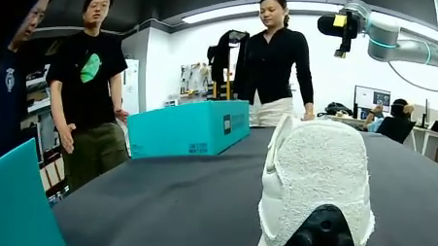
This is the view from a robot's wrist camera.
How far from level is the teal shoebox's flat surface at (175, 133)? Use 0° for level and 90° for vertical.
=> 90°
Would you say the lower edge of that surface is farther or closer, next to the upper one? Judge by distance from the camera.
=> farther
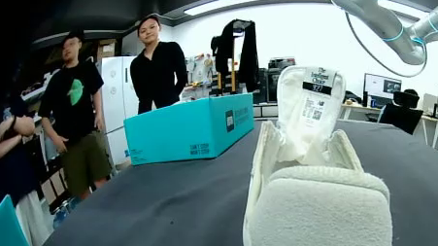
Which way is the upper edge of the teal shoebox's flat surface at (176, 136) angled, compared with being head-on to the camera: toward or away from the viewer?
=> toward
